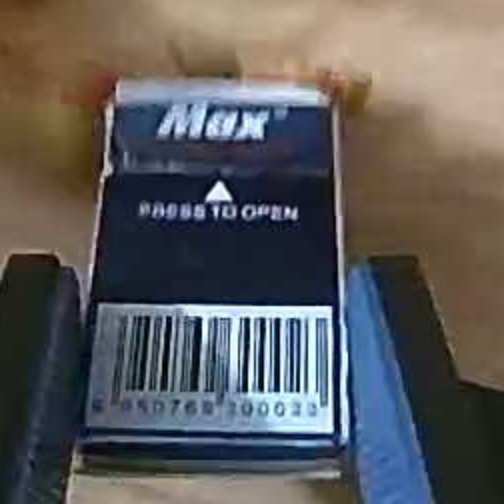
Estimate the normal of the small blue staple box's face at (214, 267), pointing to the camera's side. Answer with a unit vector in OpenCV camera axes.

x=-0.03, y=-0.57, z=-0.82

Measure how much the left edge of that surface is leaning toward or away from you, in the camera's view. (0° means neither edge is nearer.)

3° away

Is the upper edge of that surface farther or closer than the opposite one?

farther

